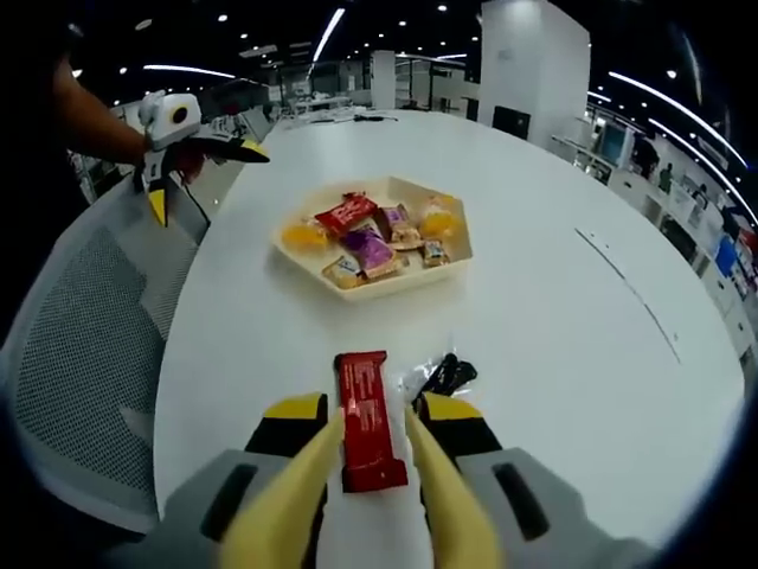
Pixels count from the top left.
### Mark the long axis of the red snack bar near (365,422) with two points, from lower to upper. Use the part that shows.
(375,490) and (356,352)

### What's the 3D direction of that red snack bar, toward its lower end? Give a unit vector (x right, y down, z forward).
[0.15, 0.72, -0.68]

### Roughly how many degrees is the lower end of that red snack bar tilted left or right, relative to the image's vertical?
Right by 8 degrees

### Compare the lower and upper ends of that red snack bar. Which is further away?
Upper

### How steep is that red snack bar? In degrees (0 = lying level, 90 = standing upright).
1 degree

